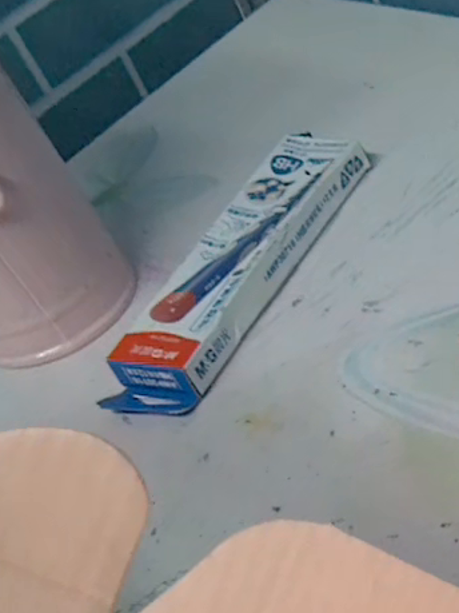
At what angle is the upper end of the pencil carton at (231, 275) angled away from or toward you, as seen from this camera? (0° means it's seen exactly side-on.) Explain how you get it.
Ends: upper (341, 126); lower (124, 422)
Axis, lower to upper (right, down, forward): [0.51, -0.63, 0.58]
Result: 38 degrees away from me.
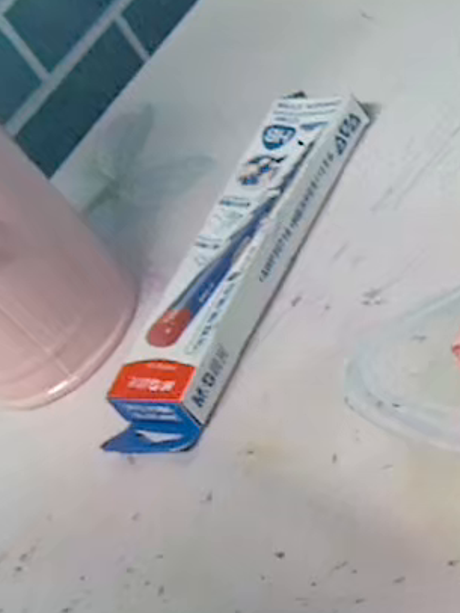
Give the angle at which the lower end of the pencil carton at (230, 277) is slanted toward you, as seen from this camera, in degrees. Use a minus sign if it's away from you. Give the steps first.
Ends: lower (130, 463); upper (336, 80)
Axis, upper to lower (right, down, forward): [-0.46, 0.74, -0.49]
Result: 32
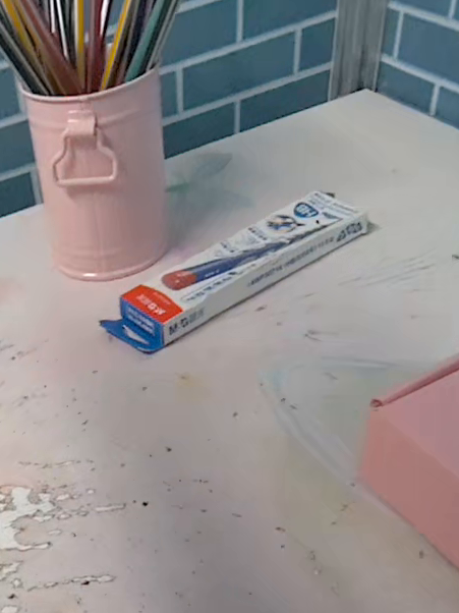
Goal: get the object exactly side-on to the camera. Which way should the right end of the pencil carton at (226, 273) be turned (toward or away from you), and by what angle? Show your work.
Ends: right (360, 198); left (108, 340)
Axis, left to right (right, down, forward): [0.73, -0.37, 0.58]
Result: Turn it 37 degrees toward me.
